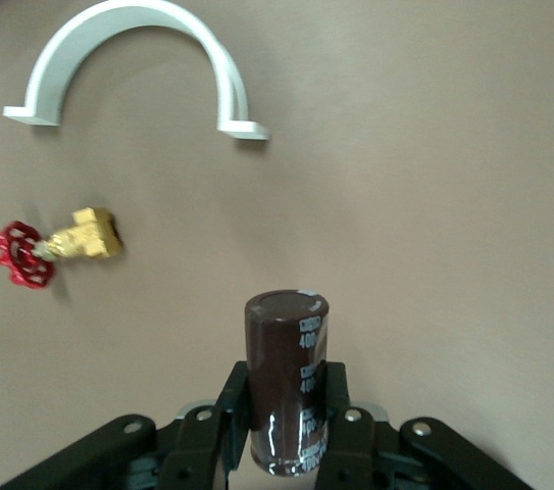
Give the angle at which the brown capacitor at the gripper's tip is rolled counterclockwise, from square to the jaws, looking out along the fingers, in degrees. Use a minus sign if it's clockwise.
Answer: -2
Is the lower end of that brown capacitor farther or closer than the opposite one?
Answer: farther
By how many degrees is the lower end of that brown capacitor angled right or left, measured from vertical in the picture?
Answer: 0°
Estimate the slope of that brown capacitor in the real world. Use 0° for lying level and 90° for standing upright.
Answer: 9°
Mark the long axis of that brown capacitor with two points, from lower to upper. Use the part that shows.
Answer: (288, 476) and (287, 290)
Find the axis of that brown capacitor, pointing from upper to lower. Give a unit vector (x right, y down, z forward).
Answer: [0.01, 0.98, 0.18]
